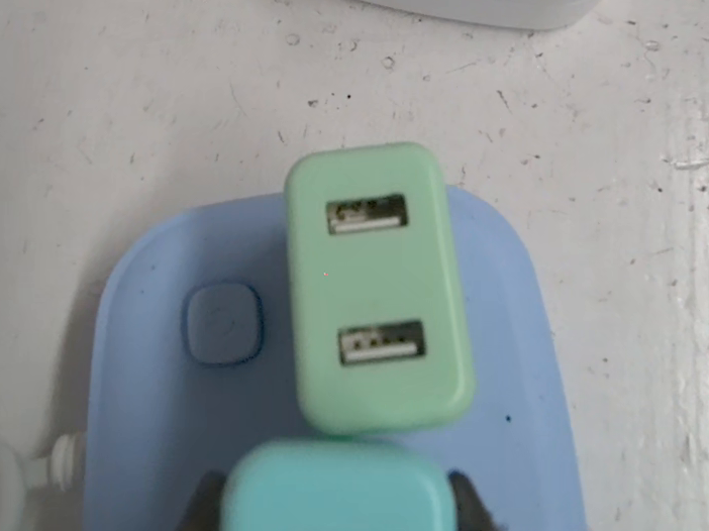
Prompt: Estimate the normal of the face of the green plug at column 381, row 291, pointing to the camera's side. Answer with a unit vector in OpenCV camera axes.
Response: [-0.03, -0.17, -0.99]

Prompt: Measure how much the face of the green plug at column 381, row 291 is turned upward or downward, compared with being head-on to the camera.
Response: up by 8 deg

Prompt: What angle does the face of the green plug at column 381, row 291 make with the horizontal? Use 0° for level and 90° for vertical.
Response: 1 deg

